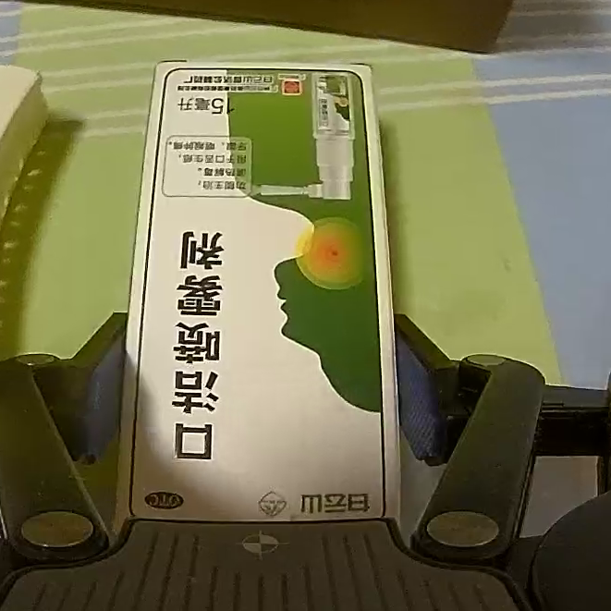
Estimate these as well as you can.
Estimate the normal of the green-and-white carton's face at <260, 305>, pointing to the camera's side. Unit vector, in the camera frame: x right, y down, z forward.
[0.05, -0.32, -0.95]
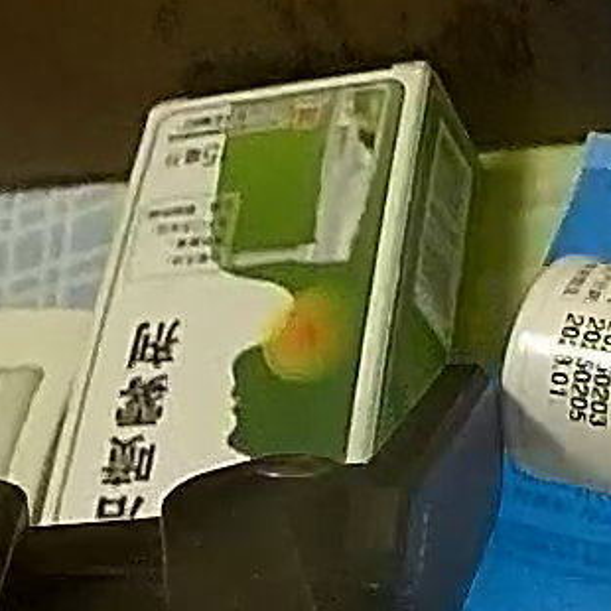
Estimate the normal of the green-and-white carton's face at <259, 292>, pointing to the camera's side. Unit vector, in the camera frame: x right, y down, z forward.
[-0.41, -0.52, -0.75]
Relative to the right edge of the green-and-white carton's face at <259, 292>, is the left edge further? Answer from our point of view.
yes
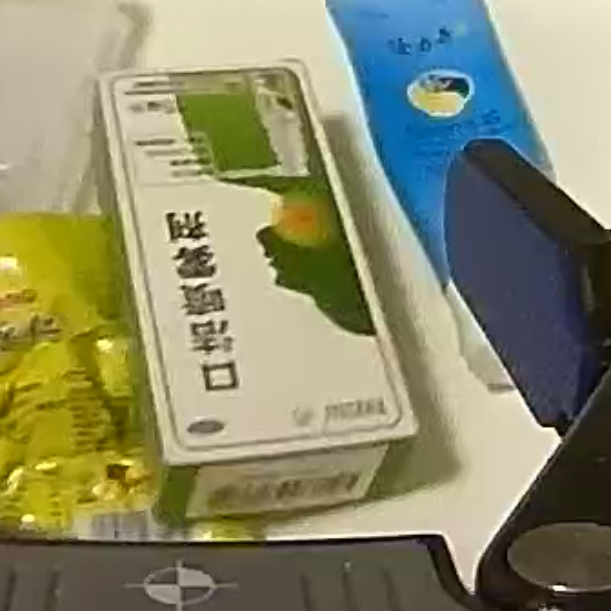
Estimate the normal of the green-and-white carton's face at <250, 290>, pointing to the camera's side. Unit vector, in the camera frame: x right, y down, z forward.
[0.16, -0.55, -0.82]
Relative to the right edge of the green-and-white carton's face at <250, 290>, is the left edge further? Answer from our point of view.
no
